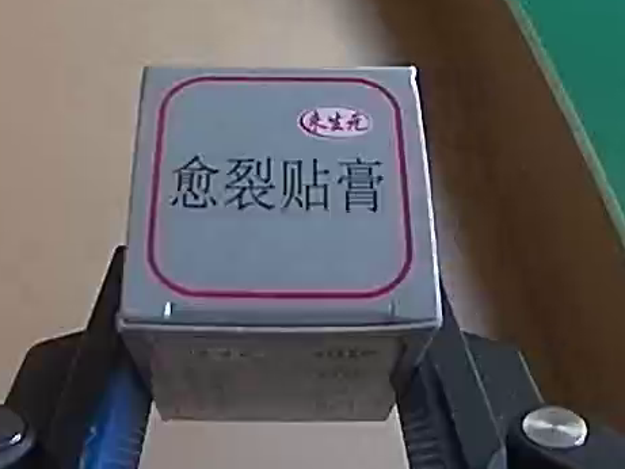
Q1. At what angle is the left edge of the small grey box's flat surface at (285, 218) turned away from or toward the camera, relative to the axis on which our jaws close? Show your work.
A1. Normal (right, down, forward): (0.05, -0.34, -0.94)
Line between the fingertips: (1.00, 0.00, 0.06)
Result: 1 degree away

